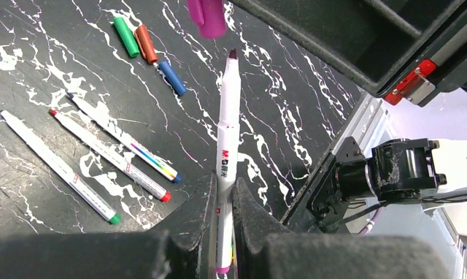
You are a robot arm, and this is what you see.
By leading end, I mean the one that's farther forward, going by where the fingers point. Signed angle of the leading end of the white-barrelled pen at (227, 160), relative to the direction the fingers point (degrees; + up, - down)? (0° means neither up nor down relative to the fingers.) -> 66
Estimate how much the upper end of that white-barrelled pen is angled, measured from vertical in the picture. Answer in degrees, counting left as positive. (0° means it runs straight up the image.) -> -3
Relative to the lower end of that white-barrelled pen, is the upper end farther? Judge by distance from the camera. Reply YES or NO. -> NO
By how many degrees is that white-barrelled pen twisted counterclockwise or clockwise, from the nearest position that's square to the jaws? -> clockwise by 3 degrees
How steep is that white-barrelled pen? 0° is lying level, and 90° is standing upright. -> 35 degrees
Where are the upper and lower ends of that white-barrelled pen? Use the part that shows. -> (232, 49) and (221, 273)
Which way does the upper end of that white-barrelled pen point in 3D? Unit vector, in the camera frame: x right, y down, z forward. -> x=0.05, y=-0.91, z=-0.42
